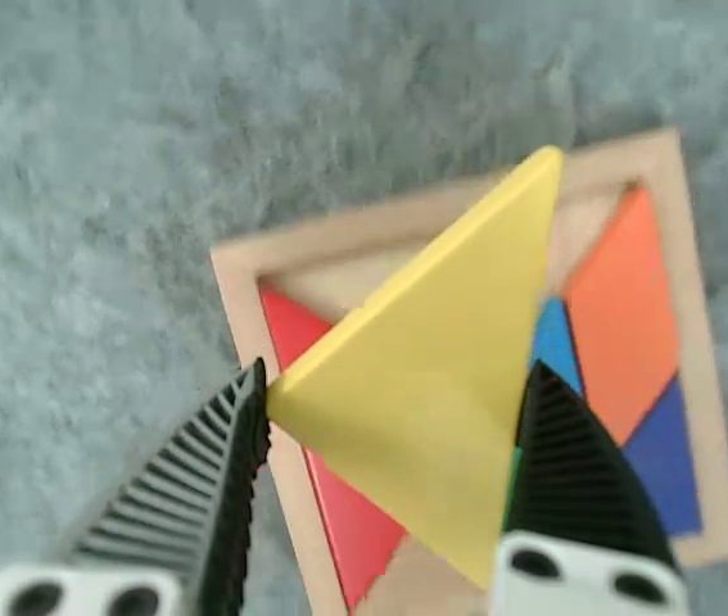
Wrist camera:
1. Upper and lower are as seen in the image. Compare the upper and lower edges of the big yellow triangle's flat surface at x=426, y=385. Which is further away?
the lower edge
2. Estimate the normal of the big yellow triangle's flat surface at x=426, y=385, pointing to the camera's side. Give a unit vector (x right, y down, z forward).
(0.03, 0.44, -0.90)
